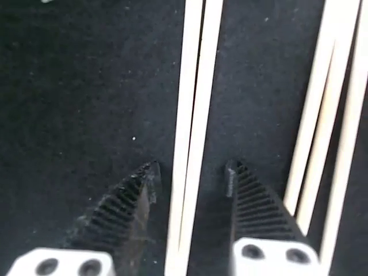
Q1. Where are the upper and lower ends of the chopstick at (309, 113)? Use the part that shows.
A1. (333, 0) and (288, 214)

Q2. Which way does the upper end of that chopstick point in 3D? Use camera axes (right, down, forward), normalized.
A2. (0.04, -0.93, -0.36)

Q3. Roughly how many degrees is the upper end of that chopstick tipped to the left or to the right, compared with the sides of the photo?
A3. to the right by 12 deg

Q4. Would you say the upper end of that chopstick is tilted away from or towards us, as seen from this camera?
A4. towards us

